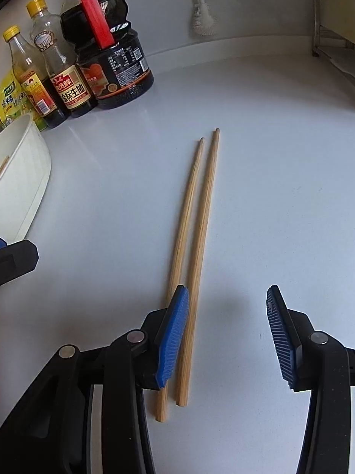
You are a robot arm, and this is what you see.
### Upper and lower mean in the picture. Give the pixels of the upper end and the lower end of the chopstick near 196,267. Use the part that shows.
217,128 and 182,406

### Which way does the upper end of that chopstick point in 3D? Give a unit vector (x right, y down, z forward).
[0.17, -0.90, 0.41]

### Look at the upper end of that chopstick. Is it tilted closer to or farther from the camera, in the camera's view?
farther

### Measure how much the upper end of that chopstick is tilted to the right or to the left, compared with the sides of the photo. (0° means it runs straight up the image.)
7° right

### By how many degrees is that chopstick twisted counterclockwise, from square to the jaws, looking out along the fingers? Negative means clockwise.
-6

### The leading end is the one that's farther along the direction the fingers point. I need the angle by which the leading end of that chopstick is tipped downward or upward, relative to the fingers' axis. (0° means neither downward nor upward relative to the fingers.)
50° up

